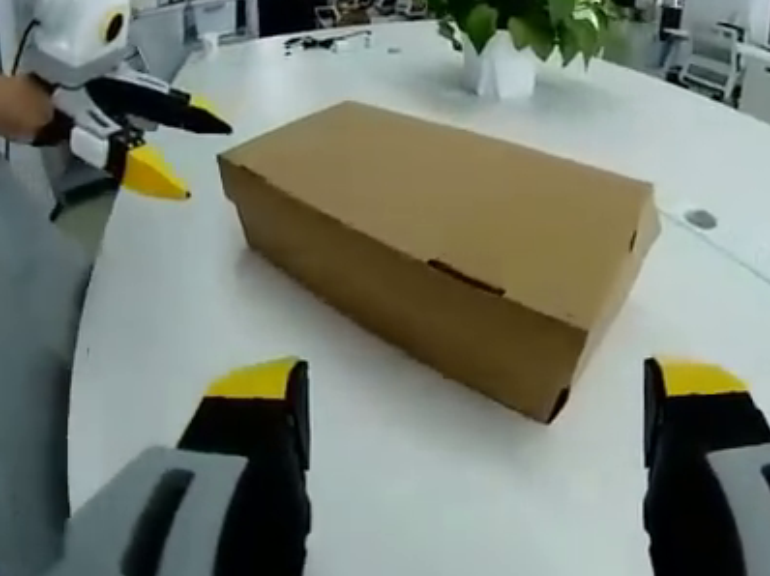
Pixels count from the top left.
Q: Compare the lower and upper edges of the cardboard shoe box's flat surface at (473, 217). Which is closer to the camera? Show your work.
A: Normal (right, down, forward): x=-0.09, y=-0.72, z=-0.69
Result: Lower
